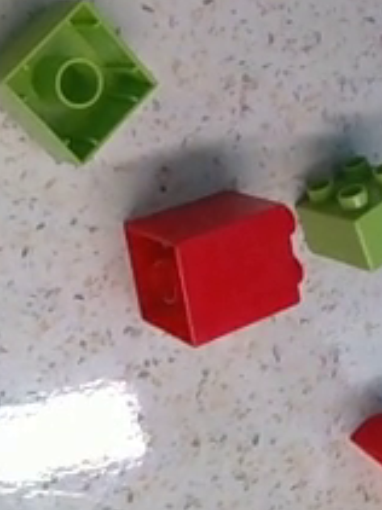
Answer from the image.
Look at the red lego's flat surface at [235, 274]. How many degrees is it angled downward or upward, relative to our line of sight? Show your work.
Normal (right, down, forward): (0.51, 0.18, -0.84)
Result: 14 deg downward
